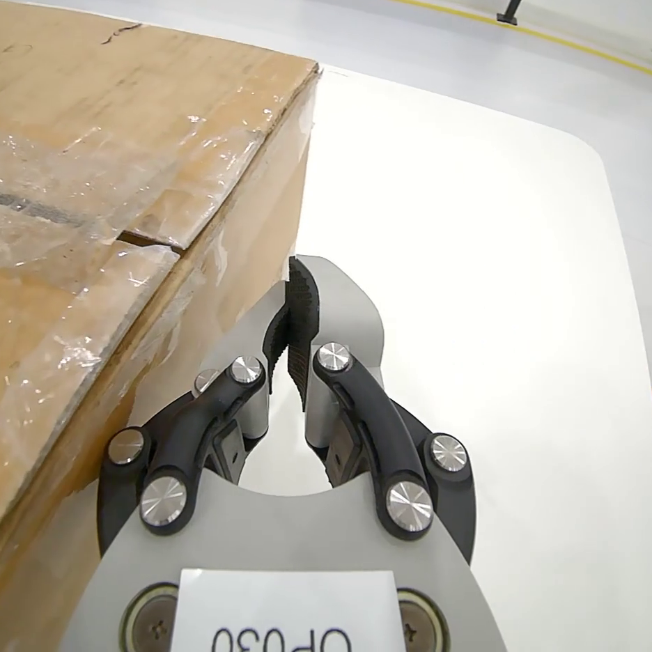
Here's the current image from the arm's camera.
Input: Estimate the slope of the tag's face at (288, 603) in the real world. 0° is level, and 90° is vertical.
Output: 25°.
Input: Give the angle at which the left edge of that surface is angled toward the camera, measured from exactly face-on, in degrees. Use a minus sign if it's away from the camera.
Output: 0
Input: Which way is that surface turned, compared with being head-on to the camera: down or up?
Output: Up.
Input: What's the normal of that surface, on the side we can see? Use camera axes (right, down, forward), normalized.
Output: [0.06, -0.75, -0.66]
